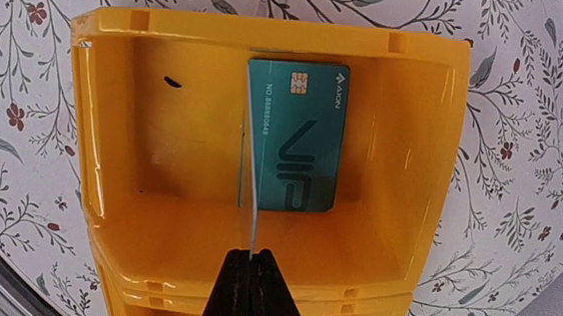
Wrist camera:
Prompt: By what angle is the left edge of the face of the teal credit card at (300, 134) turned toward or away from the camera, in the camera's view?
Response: 8° toward

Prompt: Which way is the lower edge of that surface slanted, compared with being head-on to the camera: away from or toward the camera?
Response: Away

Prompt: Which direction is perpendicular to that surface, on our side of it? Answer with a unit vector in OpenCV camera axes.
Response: [0.08, 0.38, -0.92]

